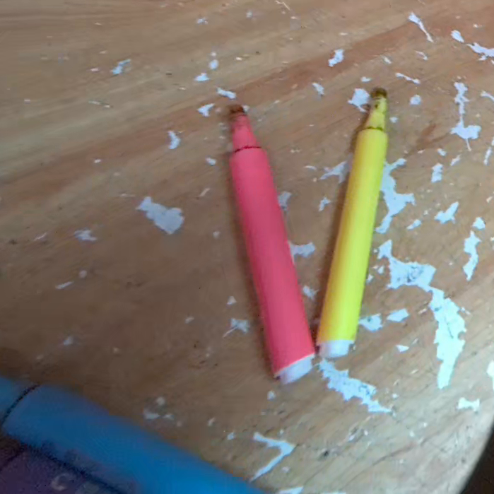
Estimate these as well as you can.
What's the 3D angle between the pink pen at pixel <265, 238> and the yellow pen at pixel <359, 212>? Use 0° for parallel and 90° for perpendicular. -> 25°
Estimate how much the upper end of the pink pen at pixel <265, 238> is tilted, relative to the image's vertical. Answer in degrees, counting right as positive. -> -12
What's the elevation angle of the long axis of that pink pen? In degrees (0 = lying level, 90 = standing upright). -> 0°
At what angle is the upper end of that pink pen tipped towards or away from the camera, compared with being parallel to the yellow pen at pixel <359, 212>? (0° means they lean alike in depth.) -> 3° away from the camera
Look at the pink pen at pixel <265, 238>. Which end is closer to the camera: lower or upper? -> the lower end
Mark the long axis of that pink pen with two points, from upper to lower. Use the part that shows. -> <236, 105> and <296, 379>
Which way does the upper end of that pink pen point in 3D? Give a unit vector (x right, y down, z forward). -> (-0.26, -0.94, 0.22)
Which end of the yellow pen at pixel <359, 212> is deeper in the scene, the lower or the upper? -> the upper end
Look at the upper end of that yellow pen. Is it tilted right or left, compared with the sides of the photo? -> right
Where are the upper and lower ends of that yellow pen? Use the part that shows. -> <380, 89> and <333, 357>
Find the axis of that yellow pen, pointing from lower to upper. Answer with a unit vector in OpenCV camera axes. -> (0.16, -0.98, 0.16)
